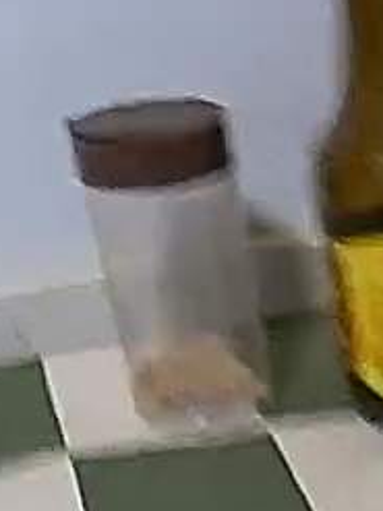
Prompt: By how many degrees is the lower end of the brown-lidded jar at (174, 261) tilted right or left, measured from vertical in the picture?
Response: right by 12 deg

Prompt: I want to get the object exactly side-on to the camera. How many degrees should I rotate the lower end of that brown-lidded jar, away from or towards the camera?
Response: turn it towards the camera by 29 deg

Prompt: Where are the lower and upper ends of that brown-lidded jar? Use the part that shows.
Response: (206, 424) and (136, 101)

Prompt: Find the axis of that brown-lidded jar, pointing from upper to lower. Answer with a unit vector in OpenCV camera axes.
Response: [0.13, 0.87, 0.47]

